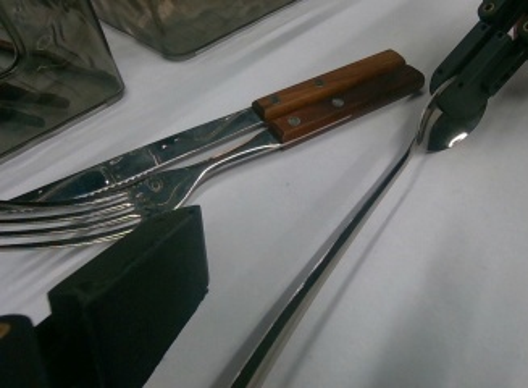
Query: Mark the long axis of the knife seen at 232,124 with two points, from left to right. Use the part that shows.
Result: 22,211 and 402,54
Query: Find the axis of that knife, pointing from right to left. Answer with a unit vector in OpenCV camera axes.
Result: x=-0.87, y=0.46, z=-0.20
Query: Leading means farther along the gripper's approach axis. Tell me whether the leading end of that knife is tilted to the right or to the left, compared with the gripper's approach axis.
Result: right
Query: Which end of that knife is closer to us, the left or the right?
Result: left
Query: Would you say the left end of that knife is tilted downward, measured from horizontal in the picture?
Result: yep
